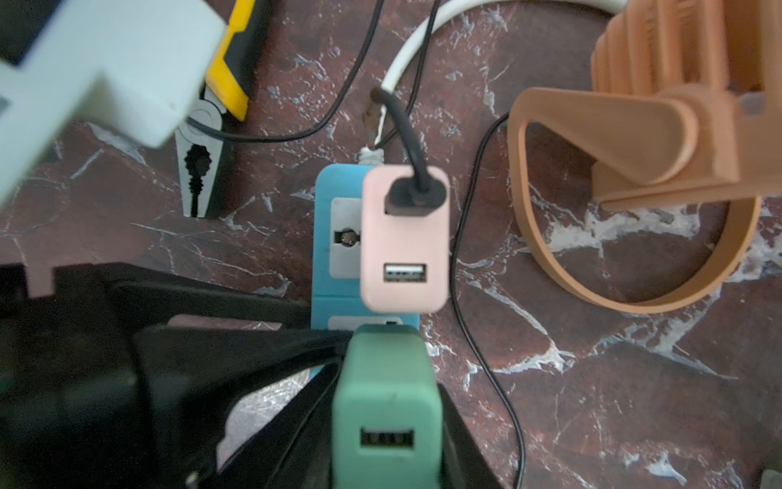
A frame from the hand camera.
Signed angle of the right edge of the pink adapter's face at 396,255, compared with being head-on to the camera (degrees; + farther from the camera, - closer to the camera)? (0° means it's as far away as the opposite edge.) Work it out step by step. Normal (right, down, forward): x=0.08, y=0.01, z=-1.00
Result: 6
